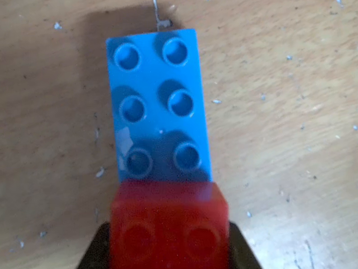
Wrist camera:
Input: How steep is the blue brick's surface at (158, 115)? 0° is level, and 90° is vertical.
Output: 2 degrees.
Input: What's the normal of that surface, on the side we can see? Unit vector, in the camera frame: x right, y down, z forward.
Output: [0.05, 0.16, -0.99]
